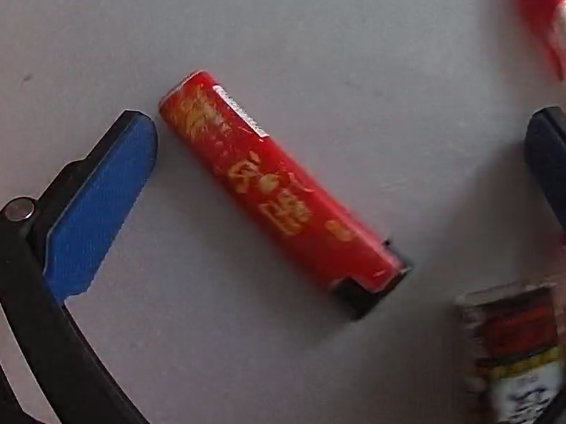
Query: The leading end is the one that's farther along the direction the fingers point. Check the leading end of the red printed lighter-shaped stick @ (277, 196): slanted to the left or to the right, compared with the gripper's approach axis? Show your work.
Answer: Ends: left (176, 86); right (388, 294)
Axis, right to left (right, down, forward): (-0.69, -0.70, 0.17)
Fingers: (0.10, -0.70, 0.71)
Result: left
